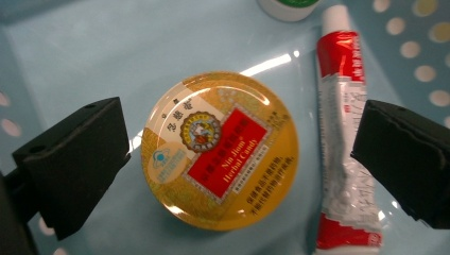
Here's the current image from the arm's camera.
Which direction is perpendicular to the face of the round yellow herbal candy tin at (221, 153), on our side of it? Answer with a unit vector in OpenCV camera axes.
[0.10, -0.14, -0.99]
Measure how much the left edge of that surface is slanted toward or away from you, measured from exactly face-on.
toward by 5 degrees
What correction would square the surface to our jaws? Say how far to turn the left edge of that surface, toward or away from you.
turn it away from me by 6 degrees
